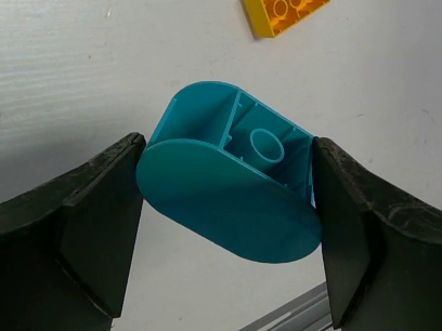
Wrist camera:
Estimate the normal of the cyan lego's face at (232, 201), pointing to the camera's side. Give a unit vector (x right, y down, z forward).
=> (-0.16, 0.67, -0.73)
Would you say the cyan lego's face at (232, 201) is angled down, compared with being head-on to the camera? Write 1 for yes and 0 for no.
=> 1
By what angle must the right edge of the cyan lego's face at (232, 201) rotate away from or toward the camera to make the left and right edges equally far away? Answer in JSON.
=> {"turn": "away", "degrees": 12}
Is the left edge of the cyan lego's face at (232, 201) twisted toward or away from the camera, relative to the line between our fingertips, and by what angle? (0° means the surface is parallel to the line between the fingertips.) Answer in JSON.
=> {"direction": "away", "degrees": 6}
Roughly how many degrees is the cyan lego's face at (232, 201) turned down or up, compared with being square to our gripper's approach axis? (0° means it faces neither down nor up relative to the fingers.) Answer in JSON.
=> {"direction": "up", "degrees": 17}
